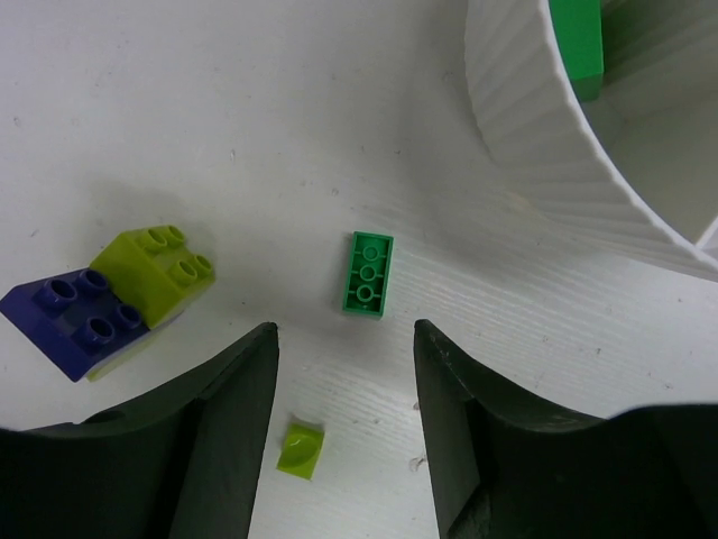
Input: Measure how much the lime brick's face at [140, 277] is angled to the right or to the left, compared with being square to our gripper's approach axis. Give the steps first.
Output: Normal (right, down, forward): x=0.07, y=0.09, z=-0.99
Fingers: x=0.00, y=-0.76, z=0.65
Result: 6 deg to the right
